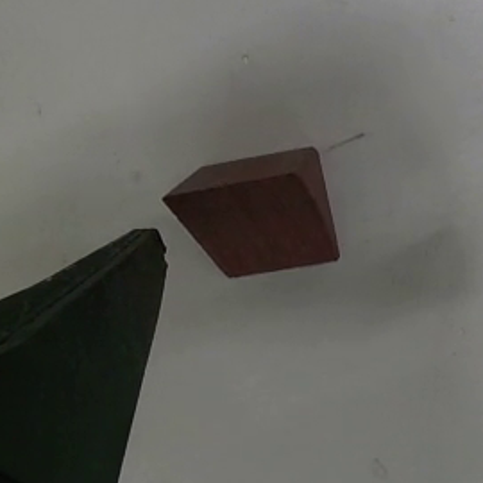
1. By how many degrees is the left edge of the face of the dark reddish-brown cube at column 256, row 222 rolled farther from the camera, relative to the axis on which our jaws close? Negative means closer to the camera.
-6
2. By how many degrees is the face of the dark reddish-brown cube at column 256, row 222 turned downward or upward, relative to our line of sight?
54° down
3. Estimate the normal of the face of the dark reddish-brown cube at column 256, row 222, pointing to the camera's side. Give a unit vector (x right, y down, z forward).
x=0.01, y=0.82, z=-0.57
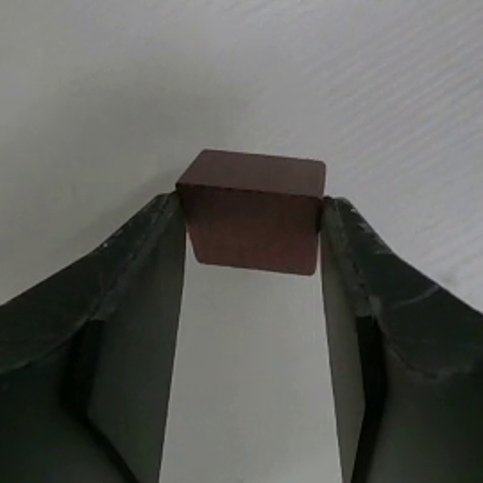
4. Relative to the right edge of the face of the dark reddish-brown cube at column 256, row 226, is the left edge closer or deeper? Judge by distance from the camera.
deeper
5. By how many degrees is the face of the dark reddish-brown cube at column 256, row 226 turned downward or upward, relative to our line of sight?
51° down
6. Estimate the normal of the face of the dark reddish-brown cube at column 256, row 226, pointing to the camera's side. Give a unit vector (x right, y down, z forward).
x=-0.15, y=0.78, z=-0.60
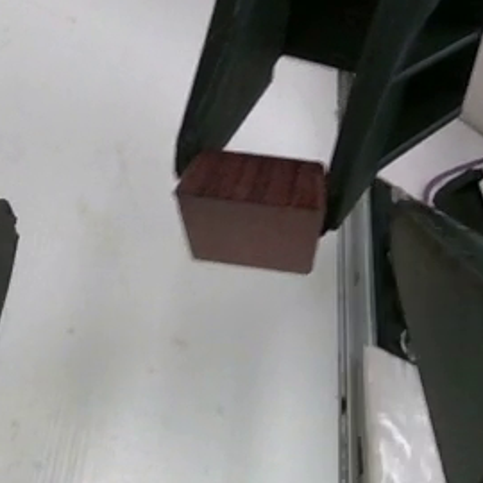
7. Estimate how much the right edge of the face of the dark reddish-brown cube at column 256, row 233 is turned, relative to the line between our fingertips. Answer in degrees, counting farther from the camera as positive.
-7
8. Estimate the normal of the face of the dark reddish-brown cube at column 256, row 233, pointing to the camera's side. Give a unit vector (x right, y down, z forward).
x=-0.10, y=0.90, z=-0.42
